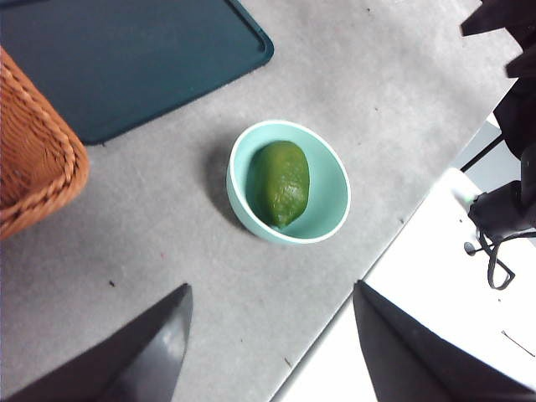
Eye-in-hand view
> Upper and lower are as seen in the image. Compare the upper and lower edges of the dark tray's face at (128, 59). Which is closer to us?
Lower.
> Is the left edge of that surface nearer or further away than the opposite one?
Nearer.
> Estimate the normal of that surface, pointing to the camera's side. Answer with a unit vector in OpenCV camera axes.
x=0.41, y=-0.38, z=-0.83
